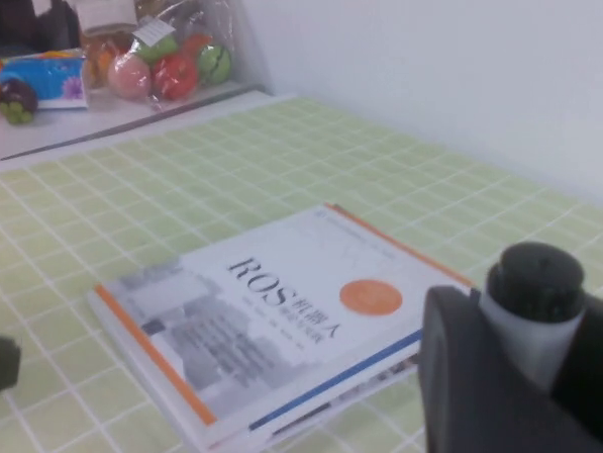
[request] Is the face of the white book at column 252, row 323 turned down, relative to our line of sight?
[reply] no
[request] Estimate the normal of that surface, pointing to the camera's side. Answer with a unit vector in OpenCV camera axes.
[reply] [0.03, -0.86, -0.50]
